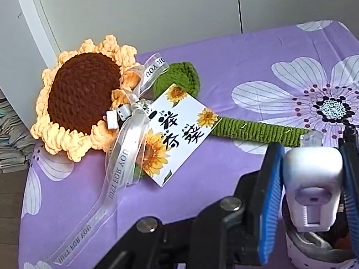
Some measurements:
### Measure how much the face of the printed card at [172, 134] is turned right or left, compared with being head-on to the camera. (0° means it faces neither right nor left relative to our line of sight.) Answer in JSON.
{"direction": "left", "degrees": 19}

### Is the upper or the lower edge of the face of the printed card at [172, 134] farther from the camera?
Upper

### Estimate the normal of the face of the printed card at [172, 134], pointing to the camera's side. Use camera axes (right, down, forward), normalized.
[-0.27, -0.46, -0.85]

